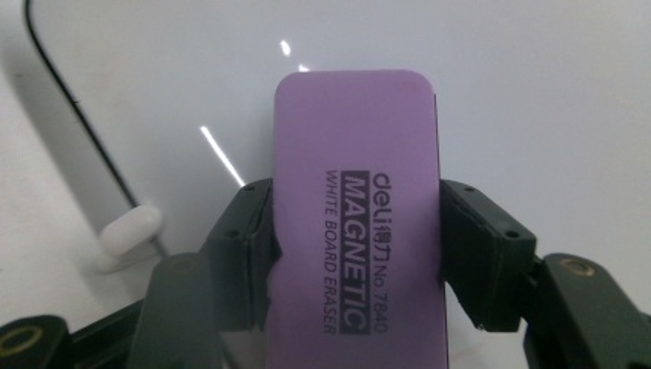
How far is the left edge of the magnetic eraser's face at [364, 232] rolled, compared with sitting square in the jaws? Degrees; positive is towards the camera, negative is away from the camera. -2
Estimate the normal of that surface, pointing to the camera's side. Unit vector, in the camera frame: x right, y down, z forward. [-0.02, -0.11, -0.99]
